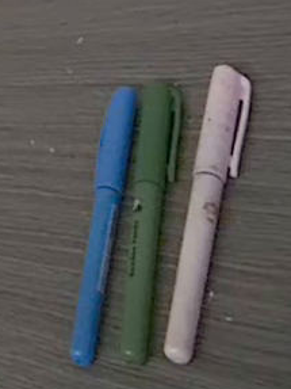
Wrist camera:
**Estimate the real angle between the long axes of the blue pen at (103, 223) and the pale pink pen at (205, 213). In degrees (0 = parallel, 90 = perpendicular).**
6°.

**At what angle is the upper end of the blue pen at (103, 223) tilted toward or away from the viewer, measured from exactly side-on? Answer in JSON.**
{"direction": "away", "degrees": 28}

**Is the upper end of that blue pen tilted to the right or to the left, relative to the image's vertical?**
Right.

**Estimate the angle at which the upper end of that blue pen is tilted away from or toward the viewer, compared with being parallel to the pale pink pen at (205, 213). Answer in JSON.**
{"direction": "away", "degrees": 2}

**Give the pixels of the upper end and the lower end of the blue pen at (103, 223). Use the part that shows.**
(125, 86) and (80, 367)

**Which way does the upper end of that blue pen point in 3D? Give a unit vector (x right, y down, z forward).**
(0.15, -0.85, 0.50)

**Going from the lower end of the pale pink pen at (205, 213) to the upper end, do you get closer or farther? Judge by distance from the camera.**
Farther.

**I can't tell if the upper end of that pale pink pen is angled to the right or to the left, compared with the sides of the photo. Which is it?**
Right.

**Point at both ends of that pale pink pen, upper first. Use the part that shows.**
(235, 67) and (173, 363)

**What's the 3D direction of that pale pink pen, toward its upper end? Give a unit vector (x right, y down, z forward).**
(0.25, -0.85, 0.47)

